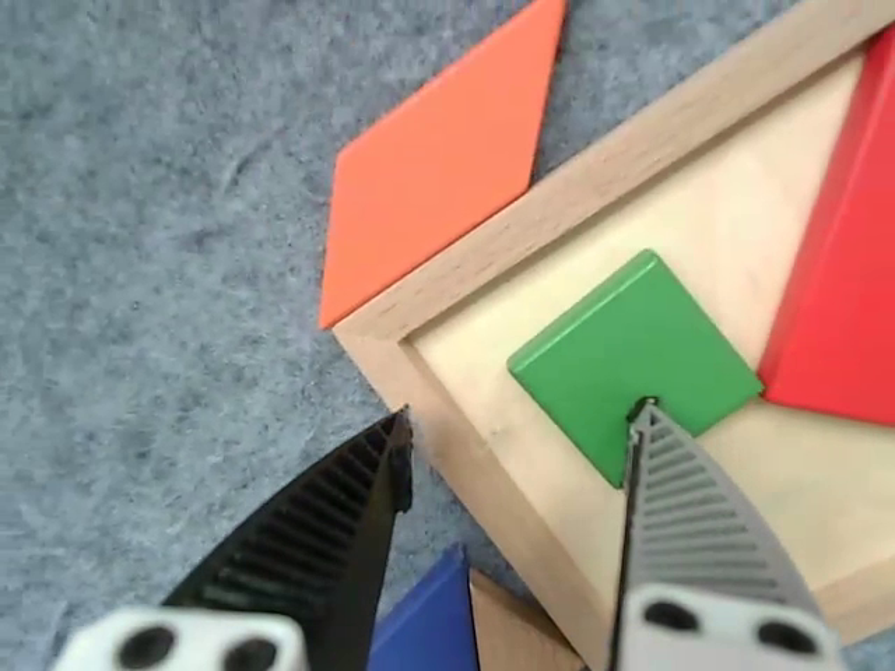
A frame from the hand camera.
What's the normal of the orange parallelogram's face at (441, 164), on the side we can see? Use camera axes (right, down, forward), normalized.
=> x=-0.09, y=0.29, z=-0.95
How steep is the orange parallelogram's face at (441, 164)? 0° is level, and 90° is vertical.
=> 1°
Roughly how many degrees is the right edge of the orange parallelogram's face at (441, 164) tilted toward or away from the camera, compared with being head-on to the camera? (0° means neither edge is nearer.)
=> toward the camera by 6°
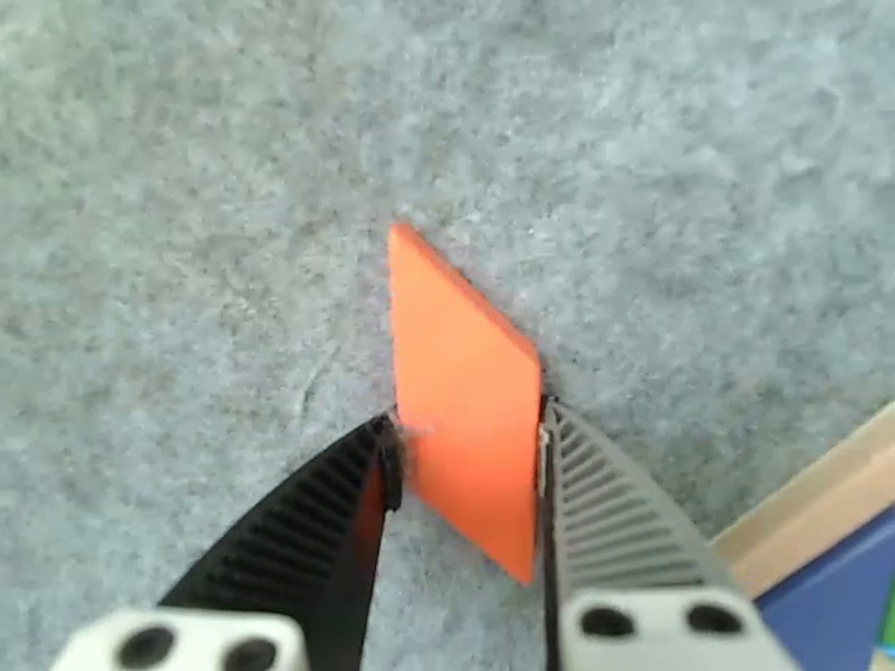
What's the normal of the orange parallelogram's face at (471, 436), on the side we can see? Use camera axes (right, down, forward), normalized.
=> x=-0.17, y=0.40, z=-0.90
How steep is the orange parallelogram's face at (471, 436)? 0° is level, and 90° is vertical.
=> 7°
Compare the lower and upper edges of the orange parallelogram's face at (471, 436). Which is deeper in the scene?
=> the lower edge
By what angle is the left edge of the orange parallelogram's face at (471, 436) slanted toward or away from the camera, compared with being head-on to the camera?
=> away from the camera by 9°
